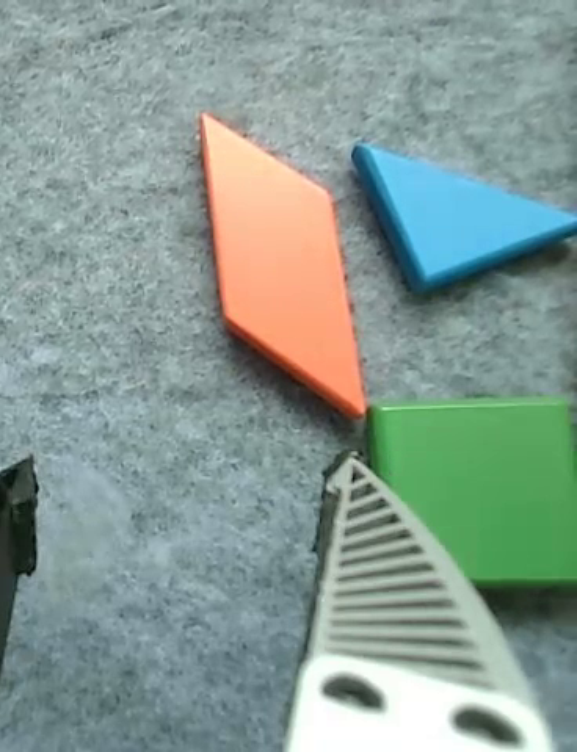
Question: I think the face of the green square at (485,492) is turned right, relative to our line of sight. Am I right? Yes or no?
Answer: yes

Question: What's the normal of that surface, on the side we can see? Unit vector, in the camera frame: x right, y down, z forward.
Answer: x=0.10, y=-0.20, z=-0.97

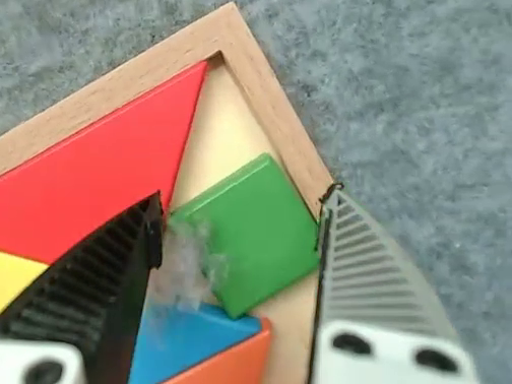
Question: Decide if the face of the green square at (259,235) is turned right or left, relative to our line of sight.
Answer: right

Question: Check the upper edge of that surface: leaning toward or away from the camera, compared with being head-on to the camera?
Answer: toward

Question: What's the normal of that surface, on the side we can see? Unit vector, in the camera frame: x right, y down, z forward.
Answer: x=0.14, y=0.21, z=-0.97

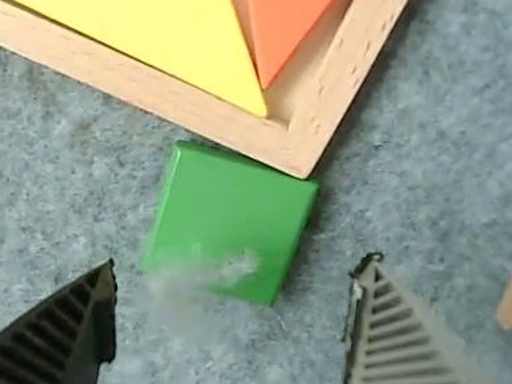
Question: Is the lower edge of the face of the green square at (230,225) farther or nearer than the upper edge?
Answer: farther

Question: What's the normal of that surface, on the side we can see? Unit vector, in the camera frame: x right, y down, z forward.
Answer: x=0.01, y=0.35, z=-0.94

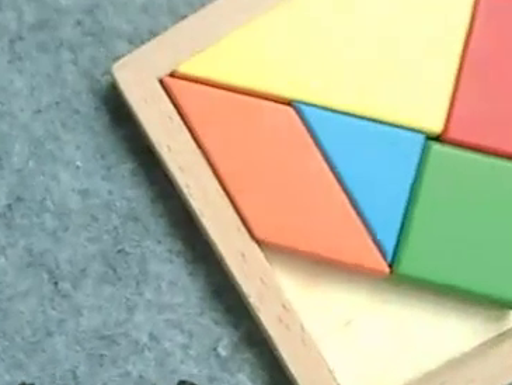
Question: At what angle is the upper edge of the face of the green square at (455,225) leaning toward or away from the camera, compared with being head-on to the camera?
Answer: 6° away

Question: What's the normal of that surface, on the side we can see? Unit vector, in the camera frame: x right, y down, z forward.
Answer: x=0.19, y=-0.15, z=-0.97

